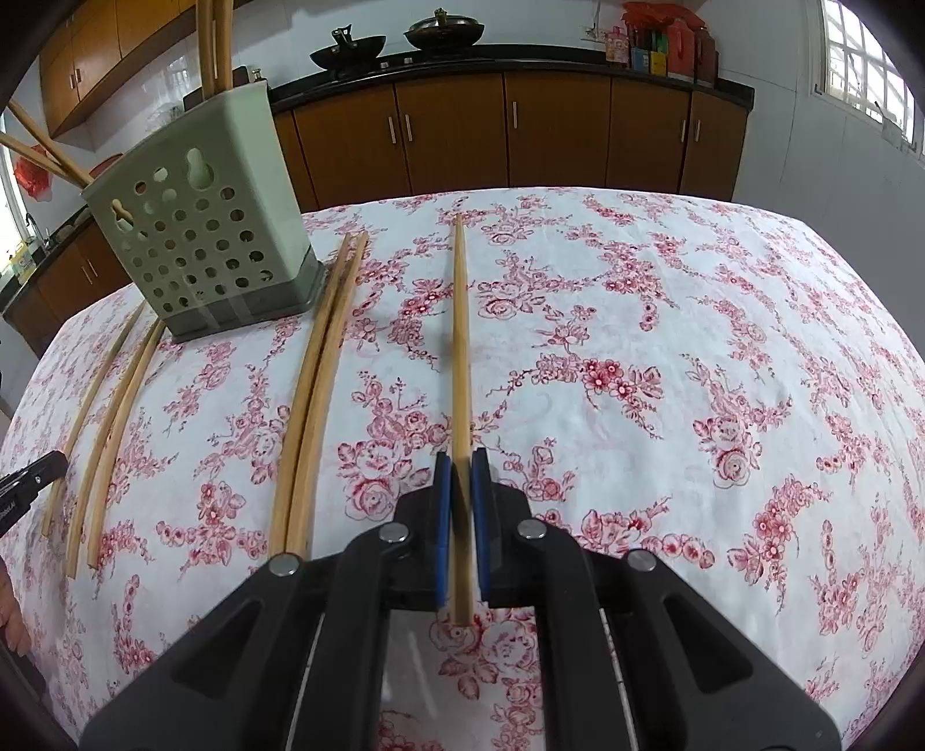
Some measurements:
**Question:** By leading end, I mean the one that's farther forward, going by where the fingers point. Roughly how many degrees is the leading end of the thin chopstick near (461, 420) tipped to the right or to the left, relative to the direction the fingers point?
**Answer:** 0 deg

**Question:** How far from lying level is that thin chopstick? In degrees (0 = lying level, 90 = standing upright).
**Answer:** 0 deg

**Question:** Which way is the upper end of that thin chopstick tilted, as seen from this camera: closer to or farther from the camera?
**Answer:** farther

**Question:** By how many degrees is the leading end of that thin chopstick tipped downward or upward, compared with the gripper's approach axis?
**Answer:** up by 36 deg

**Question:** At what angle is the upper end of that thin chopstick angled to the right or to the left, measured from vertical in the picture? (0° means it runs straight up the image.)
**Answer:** left by 1 deg

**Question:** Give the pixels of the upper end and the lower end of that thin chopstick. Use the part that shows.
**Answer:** (459, 214) and (463, 625)

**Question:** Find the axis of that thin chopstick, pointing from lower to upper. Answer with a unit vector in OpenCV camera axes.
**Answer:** x=-0.01, y=-0.77, z=0.64

